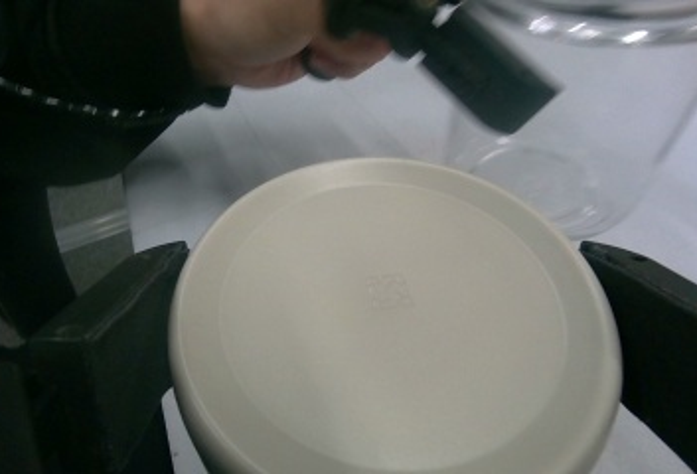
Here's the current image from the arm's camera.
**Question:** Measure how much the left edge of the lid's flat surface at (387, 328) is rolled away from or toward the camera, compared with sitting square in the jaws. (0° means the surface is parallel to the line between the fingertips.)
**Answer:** Toward by 1°

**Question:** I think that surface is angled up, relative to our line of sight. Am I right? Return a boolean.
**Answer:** True

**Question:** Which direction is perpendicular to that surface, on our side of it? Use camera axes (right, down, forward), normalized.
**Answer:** [0.03, -0.63, -0.78]

